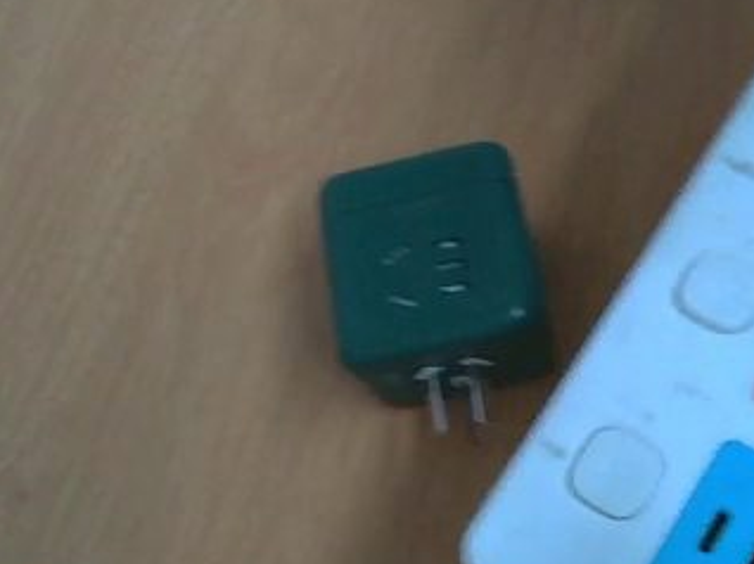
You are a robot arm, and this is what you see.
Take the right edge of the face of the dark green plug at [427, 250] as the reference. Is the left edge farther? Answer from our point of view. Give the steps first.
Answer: Normal (right, down, forward): (-0.27, -0.34, -0.90)
Result: yes
